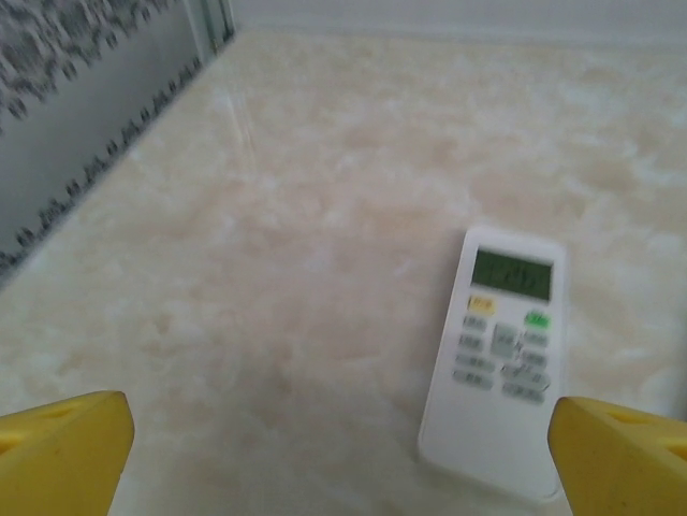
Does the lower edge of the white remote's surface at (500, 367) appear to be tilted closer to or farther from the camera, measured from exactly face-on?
closer

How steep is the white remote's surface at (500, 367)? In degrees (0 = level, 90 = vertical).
1°

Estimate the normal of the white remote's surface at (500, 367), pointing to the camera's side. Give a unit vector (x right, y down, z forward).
[-0.03, -0.64, -0.76]

